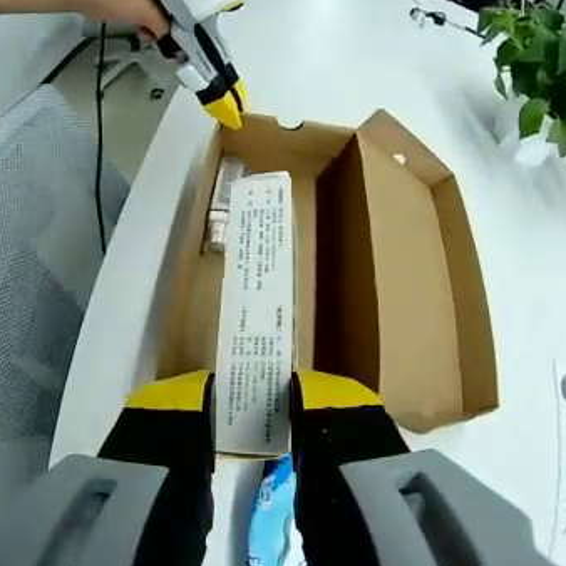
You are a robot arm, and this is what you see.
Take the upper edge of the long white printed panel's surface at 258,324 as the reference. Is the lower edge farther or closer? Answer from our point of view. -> Closer.
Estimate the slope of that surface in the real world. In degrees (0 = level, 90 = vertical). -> 16 degrees.
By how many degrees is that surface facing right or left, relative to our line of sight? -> 9 degrees left.
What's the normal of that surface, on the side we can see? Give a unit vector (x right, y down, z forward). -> x=-0.09, y=-0.33, z=-0.94
